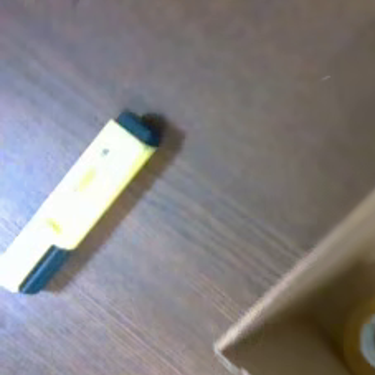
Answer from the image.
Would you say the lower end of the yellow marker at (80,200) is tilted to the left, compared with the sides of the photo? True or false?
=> true
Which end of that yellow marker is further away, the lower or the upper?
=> lower
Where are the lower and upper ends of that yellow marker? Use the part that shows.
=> (9,290) and (143,119)
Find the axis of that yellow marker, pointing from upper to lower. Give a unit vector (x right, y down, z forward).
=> [-0.54, 0.80, 0.25]
